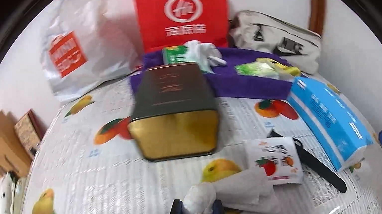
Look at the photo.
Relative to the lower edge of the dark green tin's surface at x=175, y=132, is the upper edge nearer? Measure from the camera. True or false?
True

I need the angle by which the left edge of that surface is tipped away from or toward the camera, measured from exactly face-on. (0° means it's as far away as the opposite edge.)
Toward by 4 degrees

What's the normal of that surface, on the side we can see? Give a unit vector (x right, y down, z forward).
(0.11, 0.58, -0.81)

